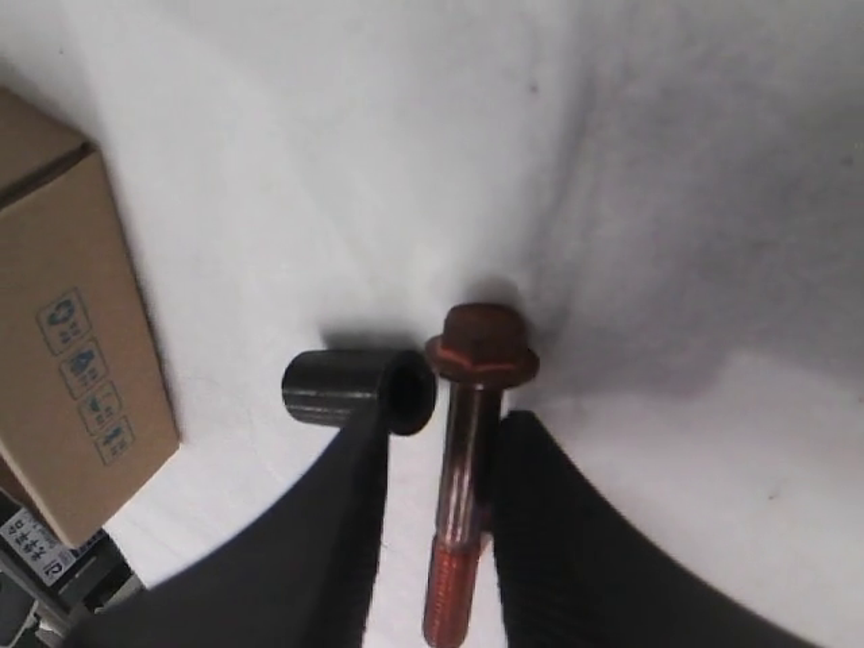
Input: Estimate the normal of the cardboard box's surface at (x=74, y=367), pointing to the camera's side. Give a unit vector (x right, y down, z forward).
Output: (0.82, 0.51, -0.28)
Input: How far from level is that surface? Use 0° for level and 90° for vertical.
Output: 87 deg
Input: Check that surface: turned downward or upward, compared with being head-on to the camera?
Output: down
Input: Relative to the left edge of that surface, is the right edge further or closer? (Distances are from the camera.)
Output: further
